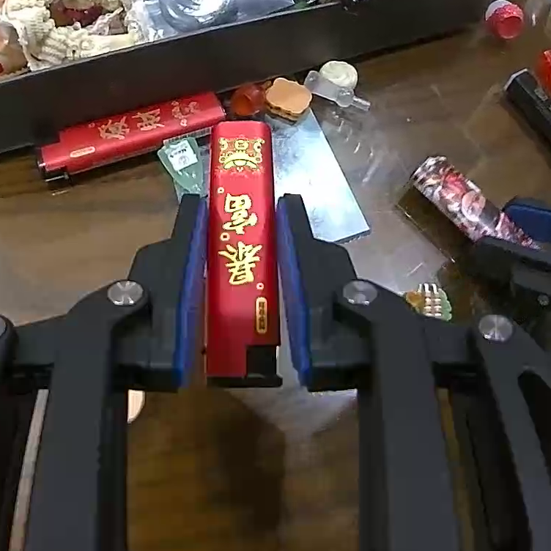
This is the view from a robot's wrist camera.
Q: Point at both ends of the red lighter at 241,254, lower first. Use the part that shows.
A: 242,386 and 240,121
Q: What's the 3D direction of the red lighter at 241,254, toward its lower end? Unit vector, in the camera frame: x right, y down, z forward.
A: (0.04, 0.97, -0.23)
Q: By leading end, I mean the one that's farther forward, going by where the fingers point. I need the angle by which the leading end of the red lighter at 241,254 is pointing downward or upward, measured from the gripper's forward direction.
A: 38° up.
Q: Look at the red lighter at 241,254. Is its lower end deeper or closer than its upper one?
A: Closer.
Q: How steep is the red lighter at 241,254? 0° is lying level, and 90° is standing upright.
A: 4°.
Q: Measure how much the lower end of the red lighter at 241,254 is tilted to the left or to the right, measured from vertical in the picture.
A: 0°.
